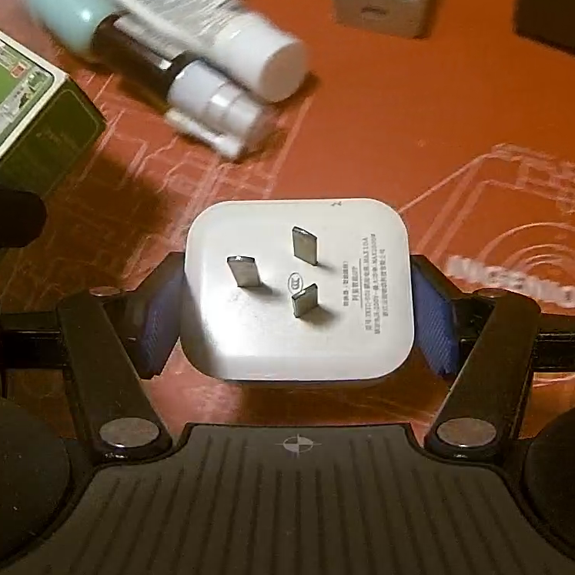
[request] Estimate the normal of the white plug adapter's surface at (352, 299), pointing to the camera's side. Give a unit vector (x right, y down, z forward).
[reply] x=-0.06, y=-0.30, z=-0.95
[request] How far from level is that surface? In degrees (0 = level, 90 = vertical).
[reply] 5 deg
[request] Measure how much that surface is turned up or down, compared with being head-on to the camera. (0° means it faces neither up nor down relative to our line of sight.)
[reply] 16 deg up
